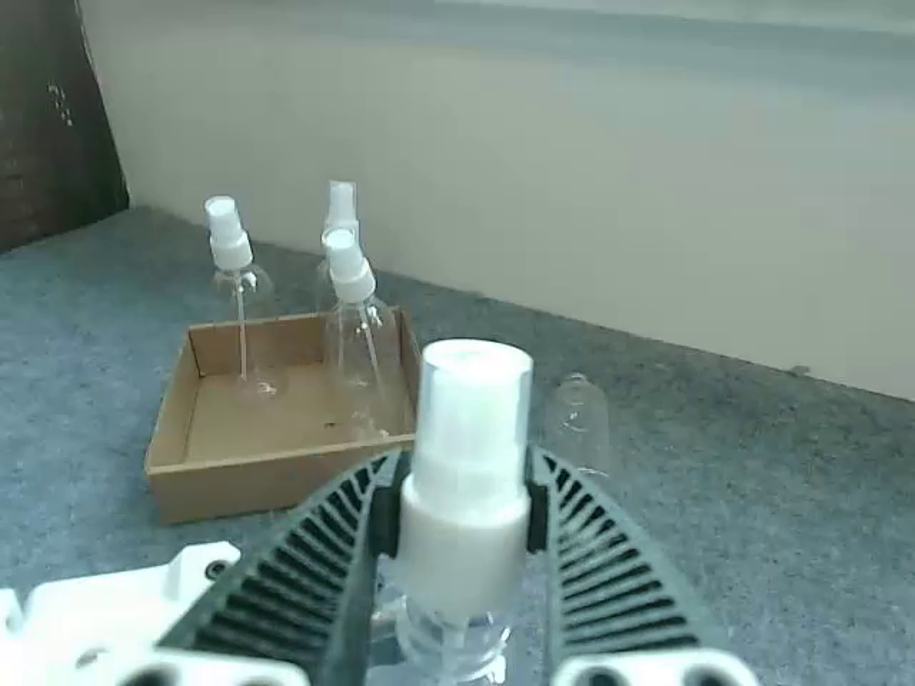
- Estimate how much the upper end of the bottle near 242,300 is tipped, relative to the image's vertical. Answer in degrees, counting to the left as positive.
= 10
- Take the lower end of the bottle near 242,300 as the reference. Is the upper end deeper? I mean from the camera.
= No.
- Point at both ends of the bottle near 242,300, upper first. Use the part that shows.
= 223,196 and 261,400
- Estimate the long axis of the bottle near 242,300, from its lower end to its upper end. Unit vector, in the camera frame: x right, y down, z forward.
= x=0.10, y=-0.70, z=-0.71
